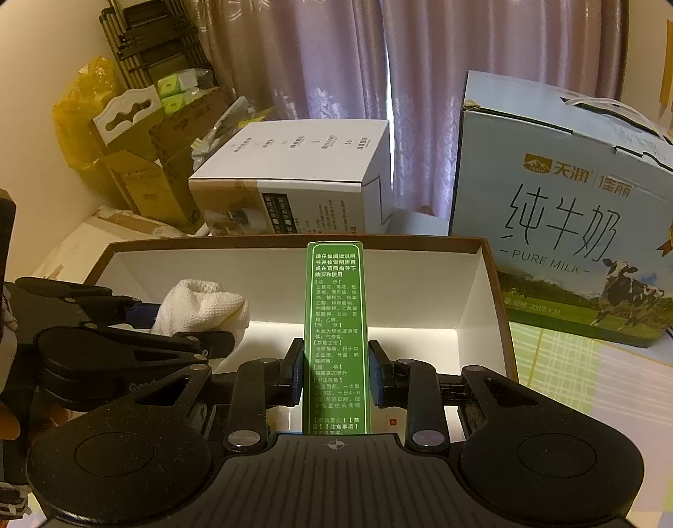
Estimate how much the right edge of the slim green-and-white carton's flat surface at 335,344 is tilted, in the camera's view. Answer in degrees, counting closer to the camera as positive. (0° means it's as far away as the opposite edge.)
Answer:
1
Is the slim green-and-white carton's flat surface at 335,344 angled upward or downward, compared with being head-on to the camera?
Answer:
Up.
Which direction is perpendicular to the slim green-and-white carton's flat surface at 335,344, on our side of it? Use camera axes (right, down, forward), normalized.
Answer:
[-0.02, -0.50, -0.87]
